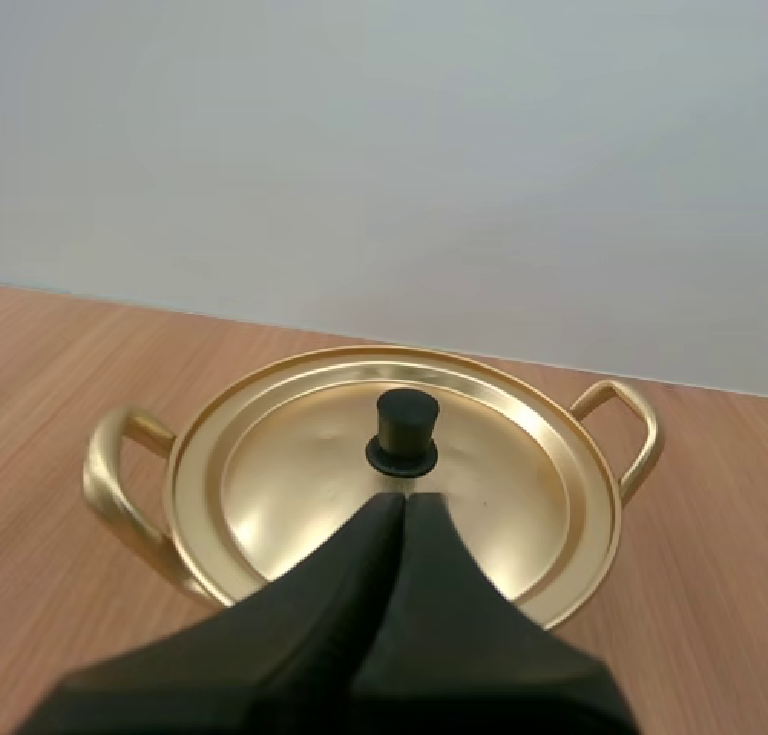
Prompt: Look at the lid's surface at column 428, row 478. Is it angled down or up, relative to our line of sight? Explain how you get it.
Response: Normal (right, down, forward): (0.02, -0.84, -0.54)
Result: up

